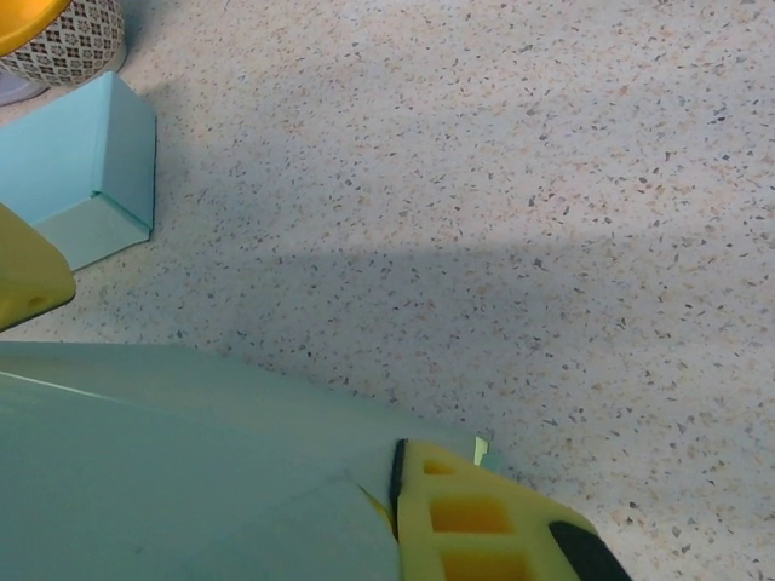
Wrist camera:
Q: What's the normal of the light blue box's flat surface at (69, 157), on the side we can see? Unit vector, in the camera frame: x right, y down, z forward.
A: x=-0.31, y=-0.37, z=-0.87
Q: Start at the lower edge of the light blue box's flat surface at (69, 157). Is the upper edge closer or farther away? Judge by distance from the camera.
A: farther away
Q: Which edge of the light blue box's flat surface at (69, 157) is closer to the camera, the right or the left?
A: the right edge
